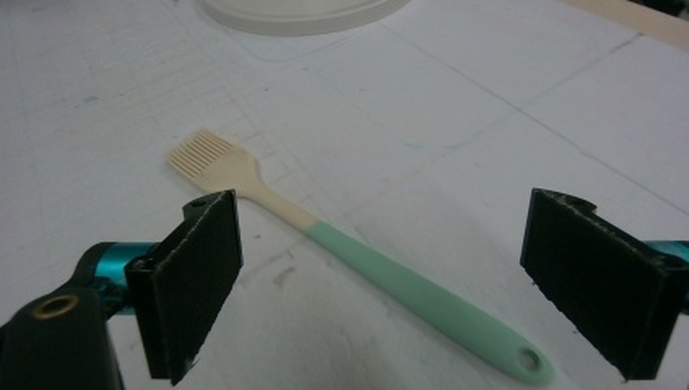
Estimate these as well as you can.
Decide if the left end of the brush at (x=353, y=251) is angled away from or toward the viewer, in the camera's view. Away
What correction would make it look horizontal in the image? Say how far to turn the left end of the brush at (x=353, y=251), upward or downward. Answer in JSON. {"turn": "down", "degrees": 33}
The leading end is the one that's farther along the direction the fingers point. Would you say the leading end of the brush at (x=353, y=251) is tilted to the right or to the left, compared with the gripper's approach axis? Left
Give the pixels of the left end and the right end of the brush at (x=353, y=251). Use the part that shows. (x=180, y=137) and (x=550, y=381)
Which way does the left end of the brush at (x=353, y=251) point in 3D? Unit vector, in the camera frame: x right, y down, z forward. (-0.78, -0.46, 0.42)
